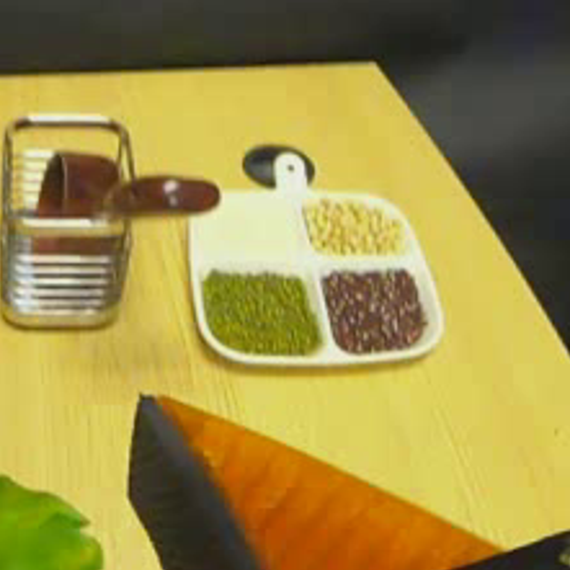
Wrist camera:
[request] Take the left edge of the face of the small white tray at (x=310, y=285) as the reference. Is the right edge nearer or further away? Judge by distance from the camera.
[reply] Further away.
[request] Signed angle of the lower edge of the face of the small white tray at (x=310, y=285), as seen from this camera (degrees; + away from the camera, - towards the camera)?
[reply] -37
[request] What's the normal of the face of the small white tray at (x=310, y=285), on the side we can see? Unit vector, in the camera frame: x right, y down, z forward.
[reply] (0.19, -0.58, -0.79)
